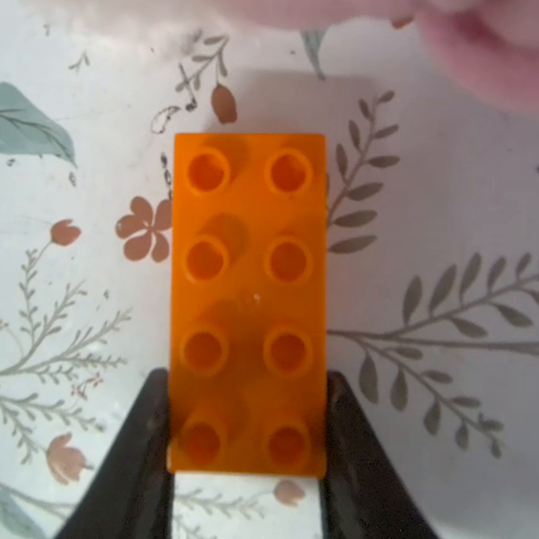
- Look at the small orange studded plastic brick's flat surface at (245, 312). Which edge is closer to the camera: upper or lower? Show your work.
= Normal (right, down, forward): [0.00, 0.14, -0.99]
Result: the upper edge
